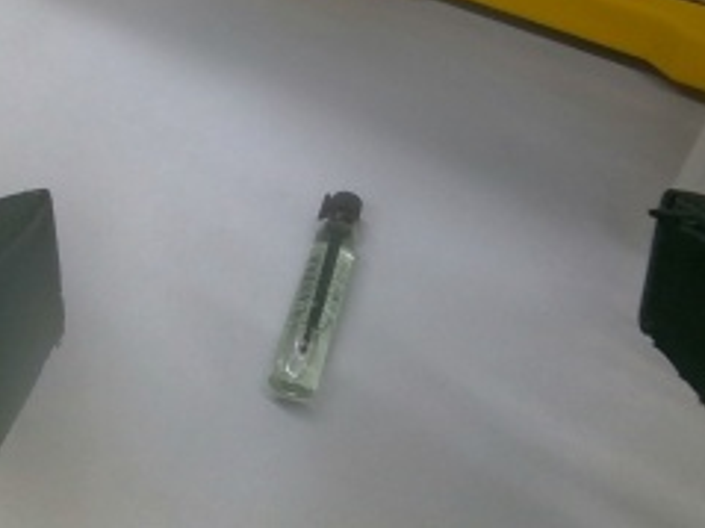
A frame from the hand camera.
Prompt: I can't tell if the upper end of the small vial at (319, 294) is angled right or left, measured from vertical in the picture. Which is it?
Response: Right.

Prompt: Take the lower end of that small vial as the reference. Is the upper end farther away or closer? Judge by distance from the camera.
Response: Farther away.

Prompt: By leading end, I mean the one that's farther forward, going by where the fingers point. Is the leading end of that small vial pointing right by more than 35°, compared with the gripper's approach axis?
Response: No.

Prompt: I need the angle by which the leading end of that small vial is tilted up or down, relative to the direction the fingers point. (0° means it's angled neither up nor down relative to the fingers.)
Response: 32° up.

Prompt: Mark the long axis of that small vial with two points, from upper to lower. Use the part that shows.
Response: (350, 193) and (287, 399)

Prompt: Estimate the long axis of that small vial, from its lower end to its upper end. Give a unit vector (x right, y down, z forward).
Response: x=0.23, y=-0.81, z=0.54

